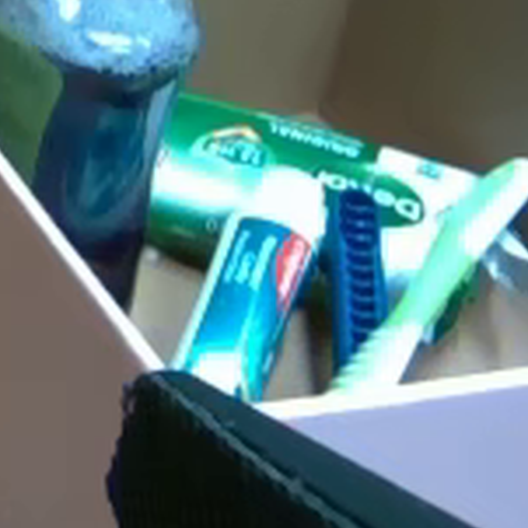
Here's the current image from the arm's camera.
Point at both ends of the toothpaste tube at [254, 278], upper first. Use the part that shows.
[294, 171] and [214, 386]

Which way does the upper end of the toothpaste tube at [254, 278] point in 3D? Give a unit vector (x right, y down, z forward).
x=0.25, y=-0.69, z=0.68

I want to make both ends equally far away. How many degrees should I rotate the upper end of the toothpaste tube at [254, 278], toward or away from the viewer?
turn it toward the viewer by 43°

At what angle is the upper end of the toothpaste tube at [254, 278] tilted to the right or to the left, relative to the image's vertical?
right by 20°

